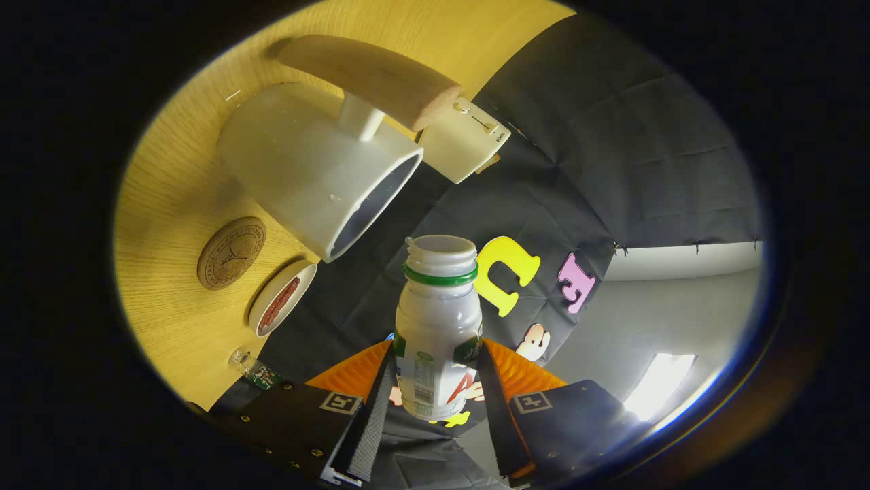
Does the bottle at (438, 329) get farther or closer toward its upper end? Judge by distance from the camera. closer
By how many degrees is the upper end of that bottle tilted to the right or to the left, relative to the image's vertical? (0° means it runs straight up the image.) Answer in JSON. {"direction": "right", "degrees": 3}
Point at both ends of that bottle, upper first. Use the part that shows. (442, 235) and (433, 420)
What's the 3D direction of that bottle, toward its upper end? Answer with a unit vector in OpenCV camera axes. x=0.04, y=-0.99, z=-0.10
